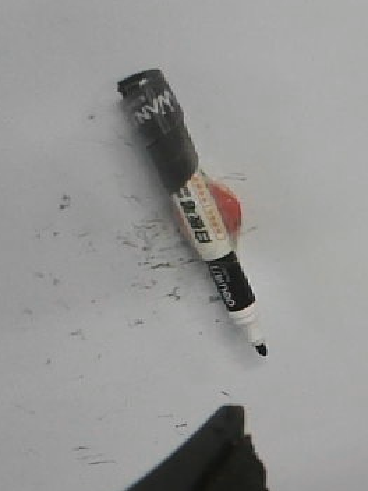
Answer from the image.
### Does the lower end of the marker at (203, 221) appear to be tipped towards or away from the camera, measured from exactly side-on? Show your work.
Ends: lower (261, 356); upper (139, 72)
Axis, upper to lower (right, down, forward): [0.37, 0.87, 0.32]
Result: Away.

